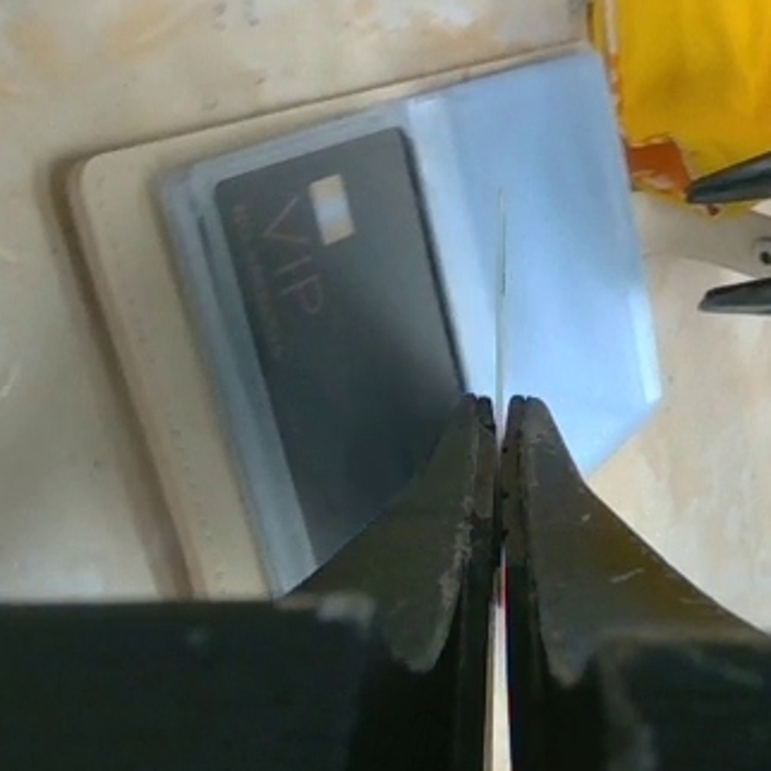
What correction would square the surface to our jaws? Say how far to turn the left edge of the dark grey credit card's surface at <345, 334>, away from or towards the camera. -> turn it away from the camera by 57°
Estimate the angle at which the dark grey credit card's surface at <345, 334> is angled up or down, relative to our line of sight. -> up by 2°
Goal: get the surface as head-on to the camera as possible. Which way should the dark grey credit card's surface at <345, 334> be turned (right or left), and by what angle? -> turn it left by 49°
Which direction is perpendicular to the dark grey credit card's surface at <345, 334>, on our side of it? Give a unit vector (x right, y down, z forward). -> (0.77, 0.01, -0.63)
